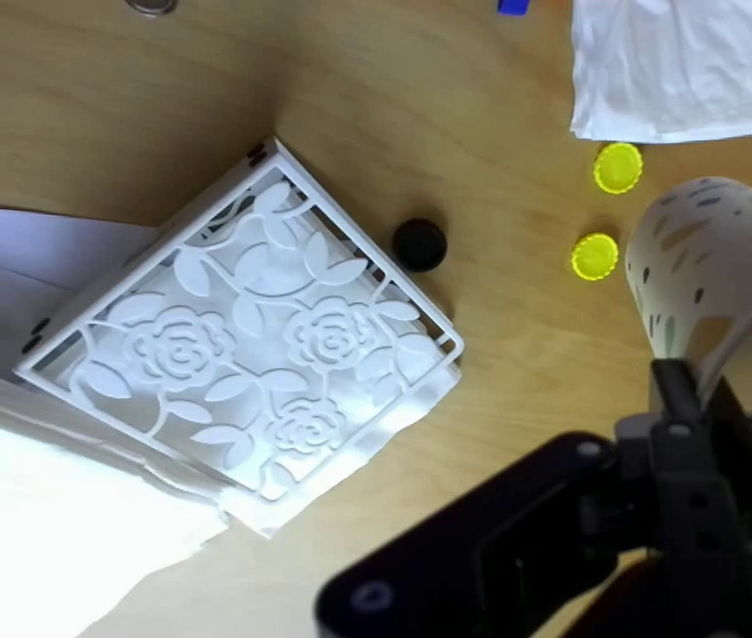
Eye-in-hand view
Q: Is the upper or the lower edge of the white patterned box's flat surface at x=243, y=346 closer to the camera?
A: The upper edge
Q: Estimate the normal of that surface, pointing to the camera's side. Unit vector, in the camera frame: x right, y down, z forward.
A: [0.27, 0.46, -0.85]
